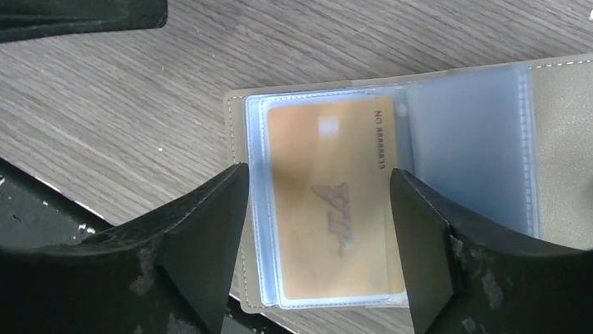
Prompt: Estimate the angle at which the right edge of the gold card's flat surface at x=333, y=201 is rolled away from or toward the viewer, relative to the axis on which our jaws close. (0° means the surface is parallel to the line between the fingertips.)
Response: toward the viewer by 2 degrees

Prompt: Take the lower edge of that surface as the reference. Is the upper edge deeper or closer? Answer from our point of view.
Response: closer

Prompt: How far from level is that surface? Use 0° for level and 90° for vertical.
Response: 5 degrees

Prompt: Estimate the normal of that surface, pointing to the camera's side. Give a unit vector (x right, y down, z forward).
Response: [-0.10, 0.14, -0.98]

